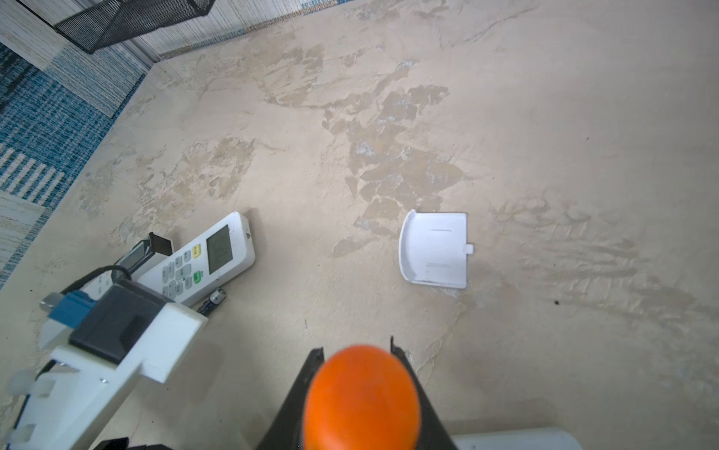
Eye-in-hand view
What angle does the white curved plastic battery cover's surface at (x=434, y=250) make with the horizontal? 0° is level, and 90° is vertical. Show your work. Normal (right, down, forward): x=-0.29, y=-0.38, z=-0.88
Up: x=-0.34, y=-0.40, z=-0.85
Result: 3°
